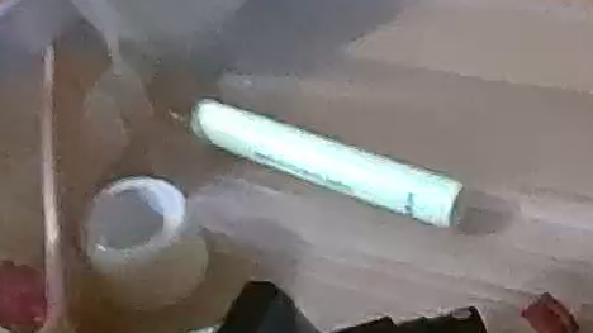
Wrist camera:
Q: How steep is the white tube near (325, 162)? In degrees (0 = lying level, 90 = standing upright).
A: 0°
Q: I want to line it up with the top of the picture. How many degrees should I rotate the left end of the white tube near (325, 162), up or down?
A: Turn it down by 19°
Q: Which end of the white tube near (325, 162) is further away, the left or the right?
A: Left
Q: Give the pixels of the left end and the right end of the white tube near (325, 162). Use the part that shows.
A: (192, 114) and (459, 208)
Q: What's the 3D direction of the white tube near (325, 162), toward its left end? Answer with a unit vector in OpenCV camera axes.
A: [-0.81, -0.29, 0.51]
